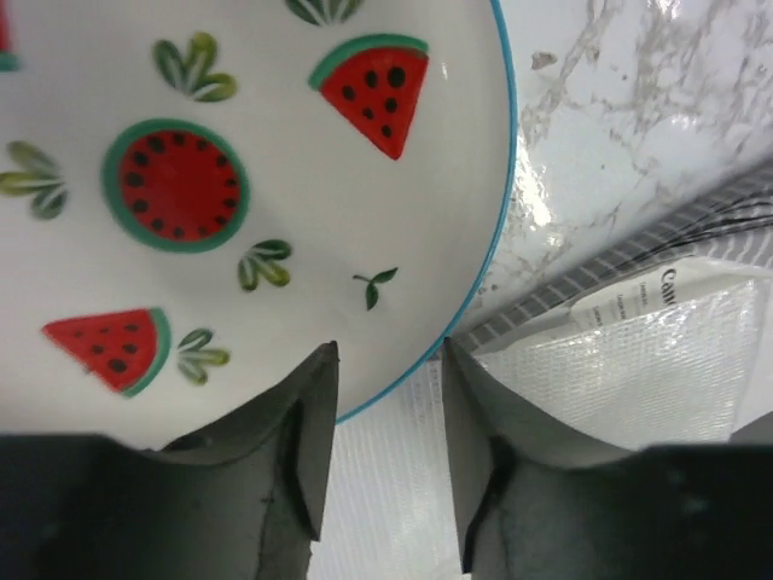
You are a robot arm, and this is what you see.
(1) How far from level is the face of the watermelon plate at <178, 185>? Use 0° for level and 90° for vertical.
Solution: 2°
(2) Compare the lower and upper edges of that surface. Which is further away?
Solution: the lower edge
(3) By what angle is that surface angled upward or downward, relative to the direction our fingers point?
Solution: upward by 24°
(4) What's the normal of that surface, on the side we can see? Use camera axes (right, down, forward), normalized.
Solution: [0.18, 0.43, -0.89]
